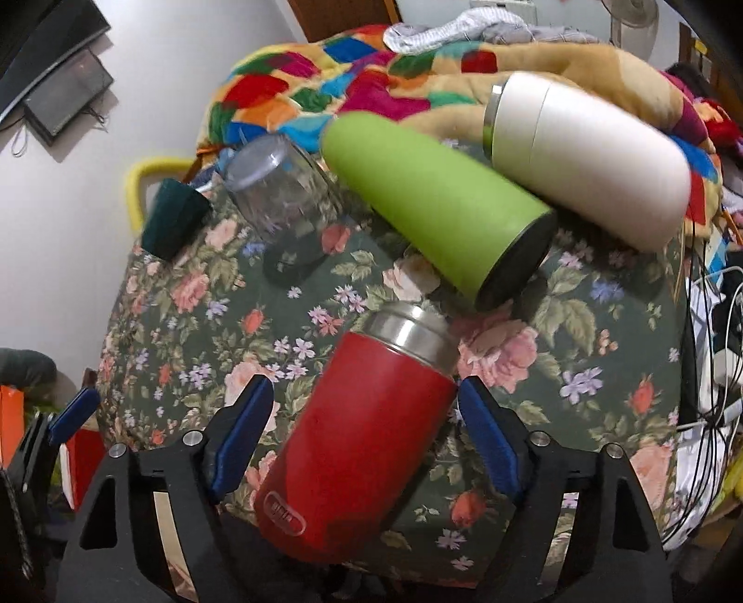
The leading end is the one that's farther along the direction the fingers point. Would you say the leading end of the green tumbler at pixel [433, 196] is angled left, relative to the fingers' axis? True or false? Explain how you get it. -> Ends: left [328, 125]; right [528, 280]
Axis, right to left (right, down, forward): x=-0.52, y=-0.70, z=0.49
Fingers: x=-0.03, y=-0.24, z=0.97
Result: True.
